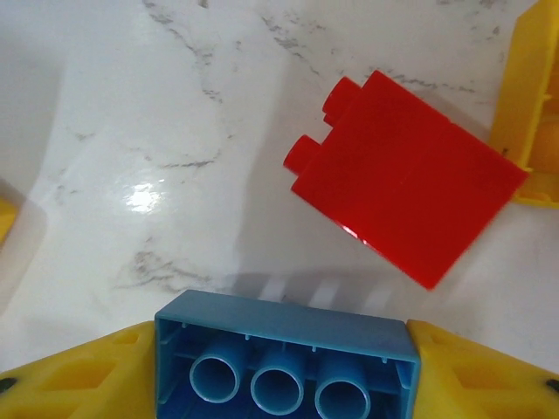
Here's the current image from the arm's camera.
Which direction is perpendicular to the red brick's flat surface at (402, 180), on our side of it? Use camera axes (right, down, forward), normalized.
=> x=-0.14, y=0.09, z=-0.99
